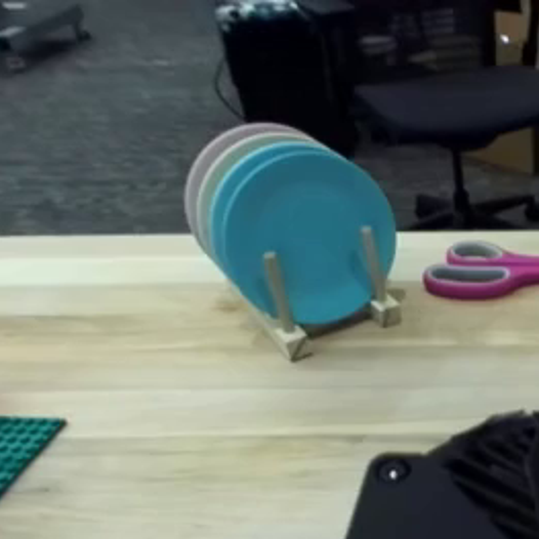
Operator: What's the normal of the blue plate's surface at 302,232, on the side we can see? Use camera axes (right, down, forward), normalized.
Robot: x=0.31, y=0.21, z=-0.93
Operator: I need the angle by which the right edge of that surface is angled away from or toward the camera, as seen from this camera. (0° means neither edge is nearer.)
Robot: Away from the camera by 20 degrees
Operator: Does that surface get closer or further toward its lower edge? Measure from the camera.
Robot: Further
